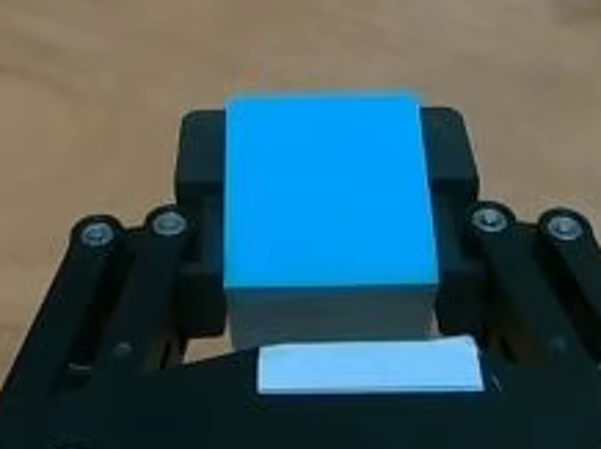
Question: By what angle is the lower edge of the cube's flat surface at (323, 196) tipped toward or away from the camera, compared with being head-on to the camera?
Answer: 38 degrees toward the camera

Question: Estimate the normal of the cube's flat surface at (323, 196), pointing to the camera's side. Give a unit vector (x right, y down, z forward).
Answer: [-0.05, -0.60, -0.80]

